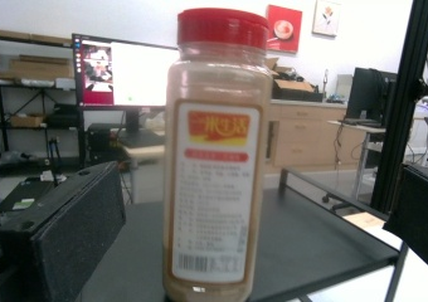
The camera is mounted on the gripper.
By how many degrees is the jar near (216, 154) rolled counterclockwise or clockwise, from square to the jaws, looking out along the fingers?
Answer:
CW by 5 degrees.
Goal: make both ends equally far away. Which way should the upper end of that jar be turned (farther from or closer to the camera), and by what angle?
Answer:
Turn it farther from the camera by 11 degrees.
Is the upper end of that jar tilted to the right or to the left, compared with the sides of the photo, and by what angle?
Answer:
Right by 5 degrees.
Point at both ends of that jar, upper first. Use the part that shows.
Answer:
(228, 9) and (204, 301)
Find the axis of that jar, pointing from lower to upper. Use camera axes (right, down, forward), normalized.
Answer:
(0.08, -0.99, -0.14)
